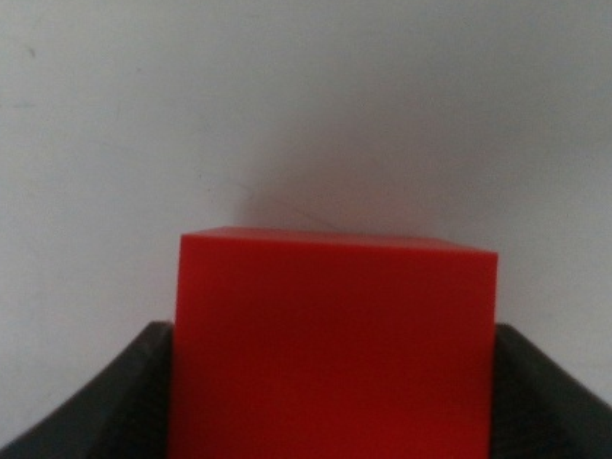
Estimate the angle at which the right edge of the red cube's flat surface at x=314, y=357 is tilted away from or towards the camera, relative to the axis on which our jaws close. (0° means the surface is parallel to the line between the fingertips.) Towards by 3 degrees
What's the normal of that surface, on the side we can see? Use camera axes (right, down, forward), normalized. (-0.03, 0.03, -1.00)
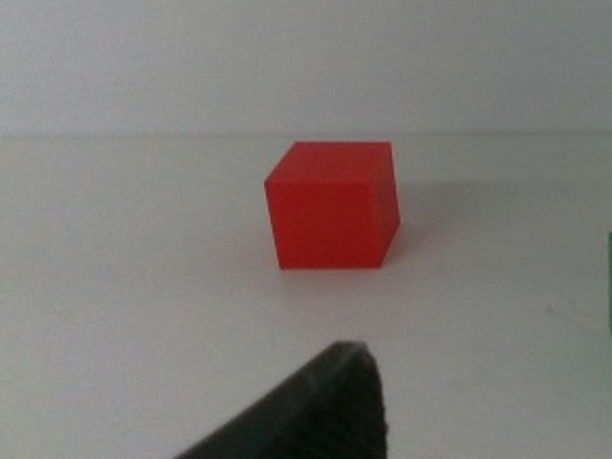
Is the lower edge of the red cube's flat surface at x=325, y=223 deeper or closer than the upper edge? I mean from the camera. Deeper
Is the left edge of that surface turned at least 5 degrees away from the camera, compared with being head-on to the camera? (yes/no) Yes
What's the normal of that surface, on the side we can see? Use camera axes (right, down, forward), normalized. (-0.24, 0.49, -0.84)
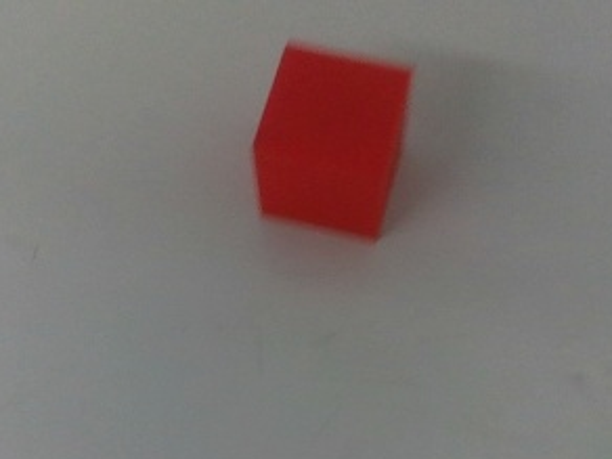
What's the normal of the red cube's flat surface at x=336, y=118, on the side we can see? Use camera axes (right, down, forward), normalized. (0.03, -0.42, -0.91)
